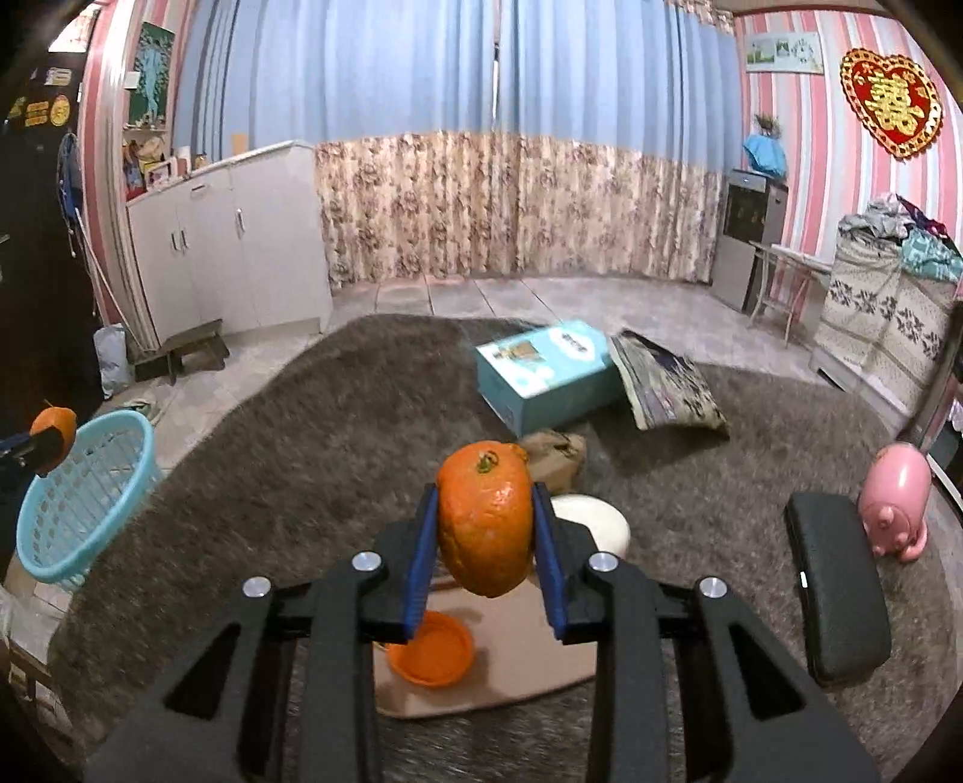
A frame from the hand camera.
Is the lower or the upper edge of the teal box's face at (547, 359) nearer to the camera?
the lower edge

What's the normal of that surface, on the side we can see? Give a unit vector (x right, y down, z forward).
(-0.03, -0.76, -0.65)

